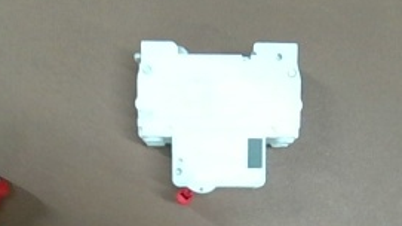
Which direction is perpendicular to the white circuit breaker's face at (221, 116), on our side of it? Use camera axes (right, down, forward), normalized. [0.00, -0.14, -0.99]
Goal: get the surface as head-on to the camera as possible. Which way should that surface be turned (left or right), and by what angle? Turn it 2° left.
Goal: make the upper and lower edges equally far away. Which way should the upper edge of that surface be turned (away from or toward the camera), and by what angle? Turn it 8° toward the camera.
